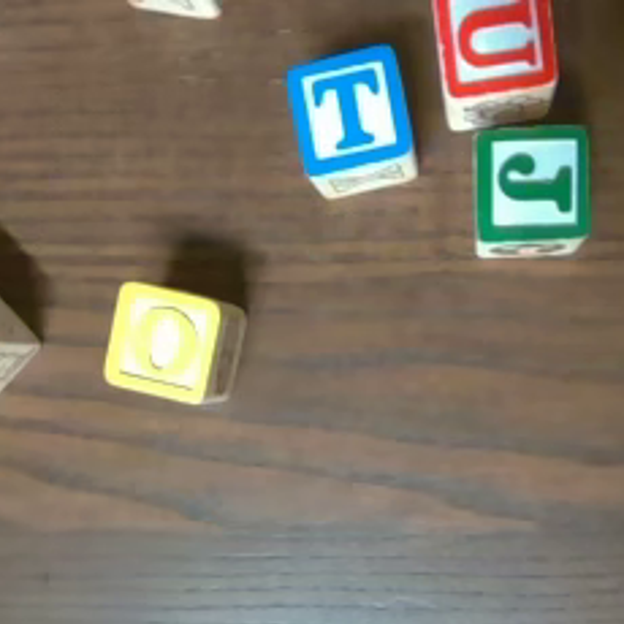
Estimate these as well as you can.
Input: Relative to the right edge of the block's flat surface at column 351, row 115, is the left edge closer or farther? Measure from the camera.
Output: farther
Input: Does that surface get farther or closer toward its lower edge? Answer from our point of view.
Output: closer
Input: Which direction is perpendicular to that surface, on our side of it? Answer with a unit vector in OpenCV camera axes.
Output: [-0.18, -0.08, -0.98]
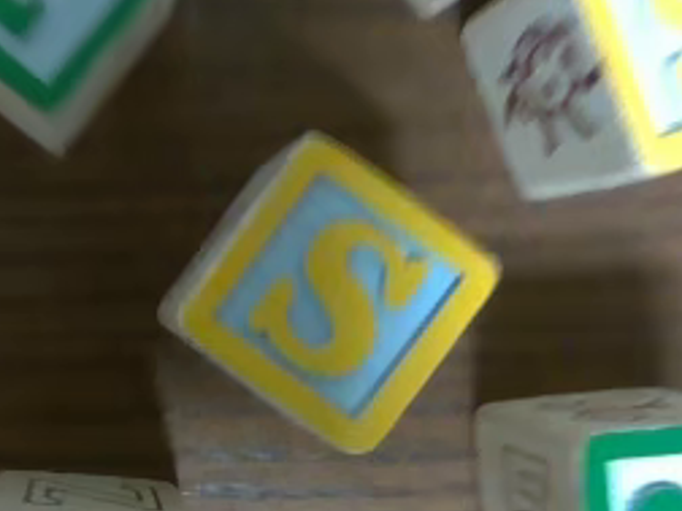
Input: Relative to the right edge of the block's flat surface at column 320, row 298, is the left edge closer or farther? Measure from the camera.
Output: closer
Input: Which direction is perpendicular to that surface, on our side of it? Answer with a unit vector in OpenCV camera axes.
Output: [0.27, -0.05, -0.96]
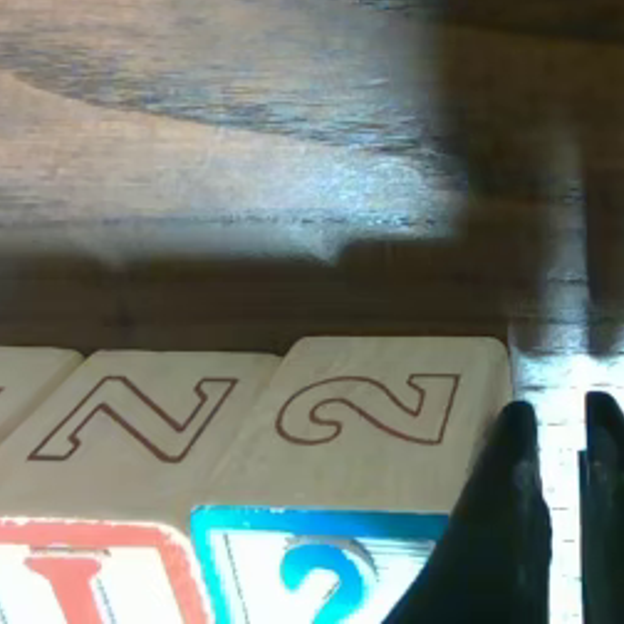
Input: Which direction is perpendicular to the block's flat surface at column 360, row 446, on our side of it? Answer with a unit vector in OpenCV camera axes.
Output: [-0.16, -0.84, -0.52]
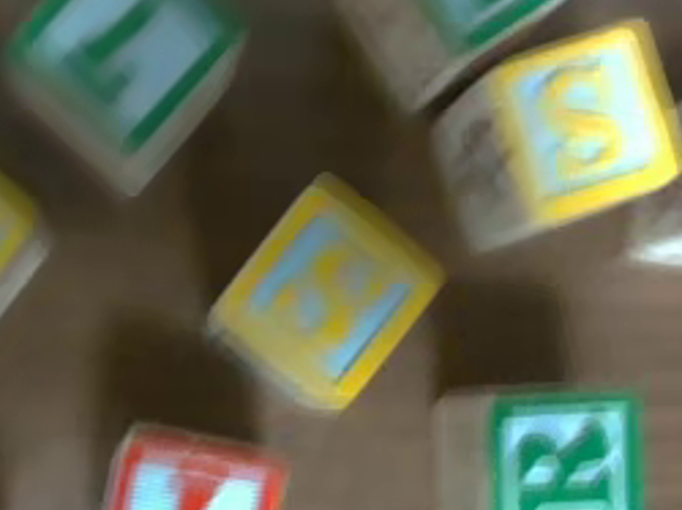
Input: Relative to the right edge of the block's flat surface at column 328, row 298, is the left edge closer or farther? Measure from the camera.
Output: closer
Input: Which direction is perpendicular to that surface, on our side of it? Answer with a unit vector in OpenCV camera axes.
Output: [0.21, -0.18, -0.96]
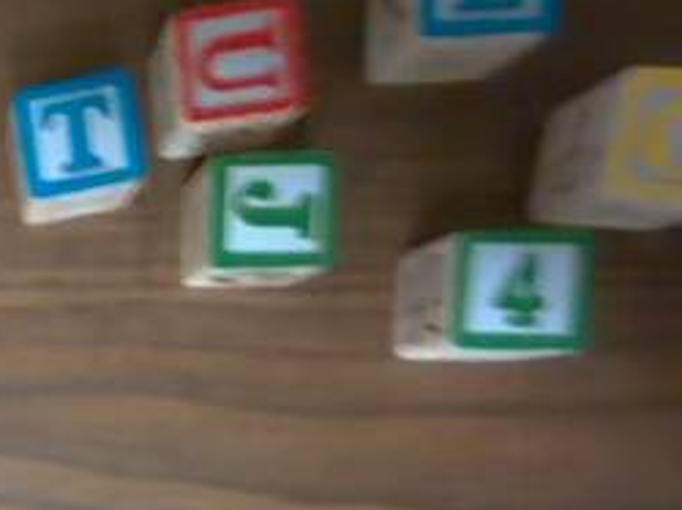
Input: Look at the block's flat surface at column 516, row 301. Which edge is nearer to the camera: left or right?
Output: left
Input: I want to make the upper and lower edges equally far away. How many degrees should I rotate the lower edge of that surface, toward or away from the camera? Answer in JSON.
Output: {"turn": "away", "degrees": 6}
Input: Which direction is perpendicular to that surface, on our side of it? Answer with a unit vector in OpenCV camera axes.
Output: [0.33, -0.16, -0.93]
